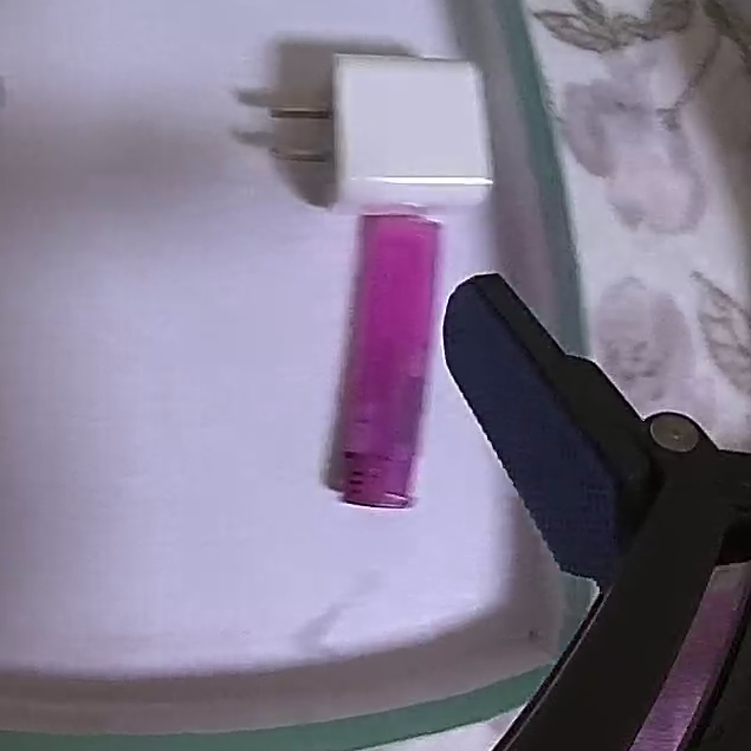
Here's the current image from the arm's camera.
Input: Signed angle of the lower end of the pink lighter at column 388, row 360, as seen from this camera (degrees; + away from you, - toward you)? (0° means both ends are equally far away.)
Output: -6
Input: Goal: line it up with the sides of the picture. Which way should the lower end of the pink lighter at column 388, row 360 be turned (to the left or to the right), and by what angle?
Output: turn it right by 5°
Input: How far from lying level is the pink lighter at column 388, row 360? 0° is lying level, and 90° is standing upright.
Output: 4°
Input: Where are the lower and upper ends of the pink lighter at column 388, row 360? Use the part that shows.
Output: column 370, row 506 and column 398, row 213
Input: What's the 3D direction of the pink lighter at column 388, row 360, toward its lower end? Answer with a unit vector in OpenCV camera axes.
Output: [-0.07, 0.99, -0.09]
